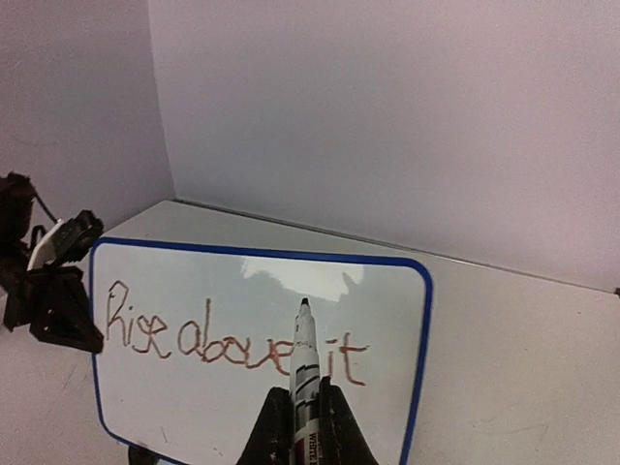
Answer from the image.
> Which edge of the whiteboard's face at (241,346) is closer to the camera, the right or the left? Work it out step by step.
Normal (right, down, forward): (-0.20, -0.06, -0.98)
Result: the right edge
